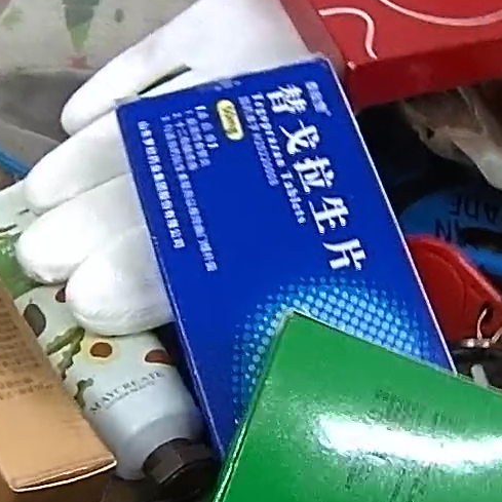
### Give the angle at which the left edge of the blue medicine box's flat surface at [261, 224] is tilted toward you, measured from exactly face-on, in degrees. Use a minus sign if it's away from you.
5

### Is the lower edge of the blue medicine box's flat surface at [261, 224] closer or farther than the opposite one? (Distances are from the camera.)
Closer

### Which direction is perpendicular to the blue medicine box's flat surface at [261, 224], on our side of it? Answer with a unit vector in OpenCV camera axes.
[0.06, -0.38, -0.92]

